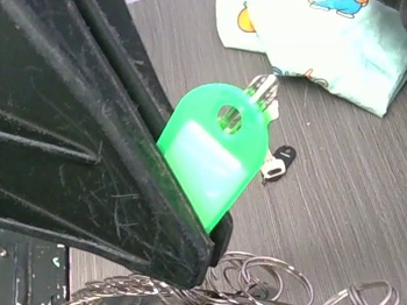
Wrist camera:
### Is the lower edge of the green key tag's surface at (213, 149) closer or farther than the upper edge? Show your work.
Normal (right, down, forward): x=-0.44, y=0.22, z=-0.87
Result: Farther.

